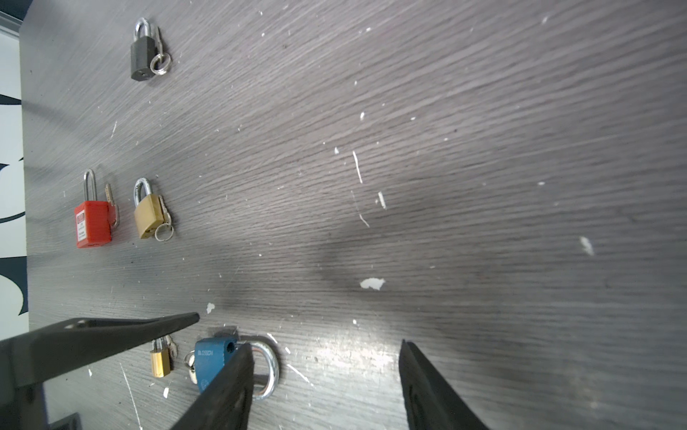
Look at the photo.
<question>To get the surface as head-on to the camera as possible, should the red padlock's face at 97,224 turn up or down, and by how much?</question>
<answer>Turn it 10 deg down.</answer>
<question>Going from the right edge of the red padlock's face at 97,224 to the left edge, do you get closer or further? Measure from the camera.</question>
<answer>Closer.</answer>
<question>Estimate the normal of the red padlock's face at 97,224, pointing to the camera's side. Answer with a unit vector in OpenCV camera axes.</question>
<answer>(0.82, -0.20, -0.53)</answer>
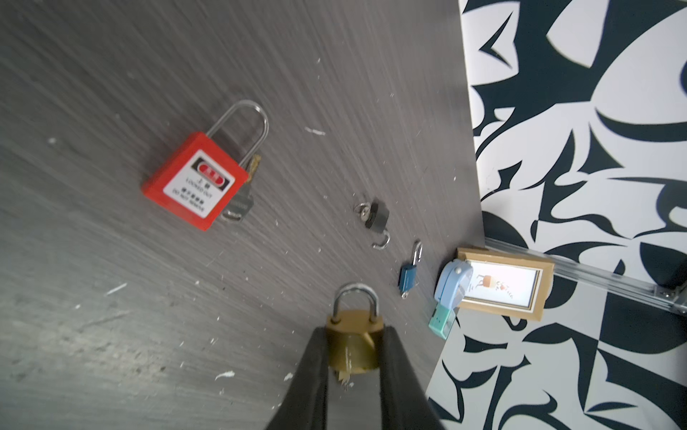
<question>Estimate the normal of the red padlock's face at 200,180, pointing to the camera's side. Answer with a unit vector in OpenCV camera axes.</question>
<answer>(0.69, 0.23, -0.69)</answer>
